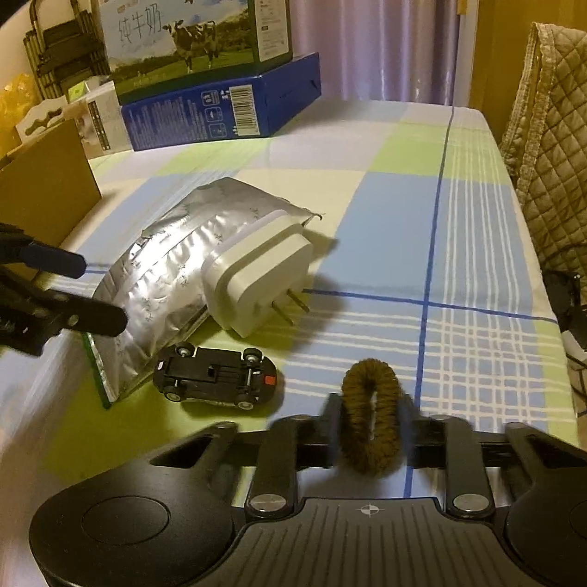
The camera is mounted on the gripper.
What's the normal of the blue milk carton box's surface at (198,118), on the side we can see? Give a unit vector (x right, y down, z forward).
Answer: x=-0.34, y=0.71, z=-0.62
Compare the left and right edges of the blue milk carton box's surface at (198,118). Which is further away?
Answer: left
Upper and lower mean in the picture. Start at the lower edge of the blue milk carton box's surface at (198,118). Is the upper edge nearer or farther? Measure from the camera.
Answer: nearer
